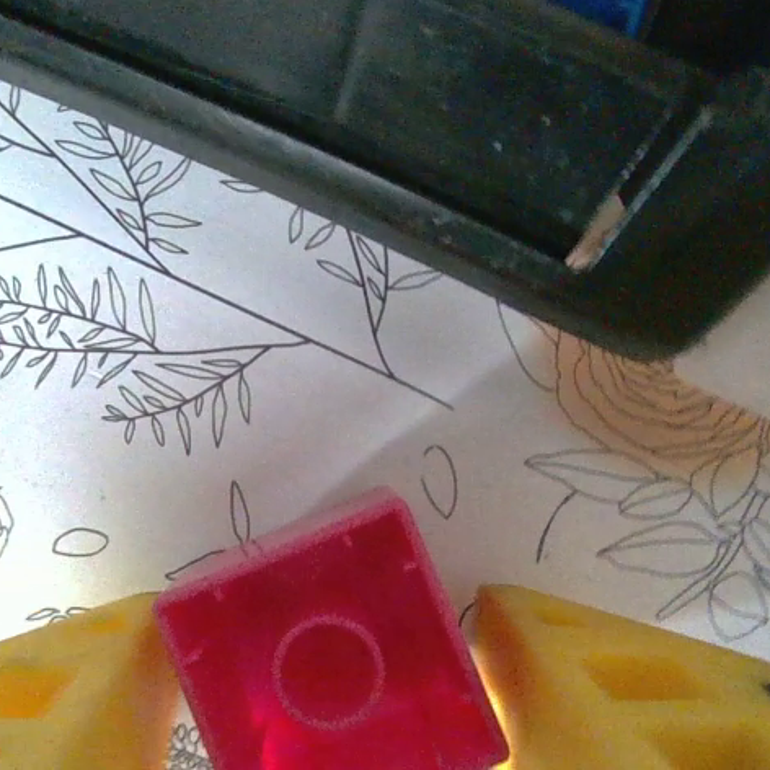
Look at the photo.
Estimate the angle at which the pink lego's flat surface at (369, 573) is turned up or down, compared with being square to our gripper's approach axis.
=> Up by 25 degrees.
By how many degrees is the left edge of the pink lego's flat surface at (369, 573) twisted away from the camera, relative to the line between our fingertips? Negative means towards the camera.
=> 1
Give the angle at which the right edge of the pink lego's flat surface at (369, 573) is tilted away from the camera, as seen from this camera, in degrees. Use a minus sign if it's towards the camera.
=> 3
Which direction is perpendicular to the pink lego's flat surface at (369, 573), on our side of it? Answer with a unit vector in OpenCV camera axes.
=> (0.08, 0.02, -1.00)
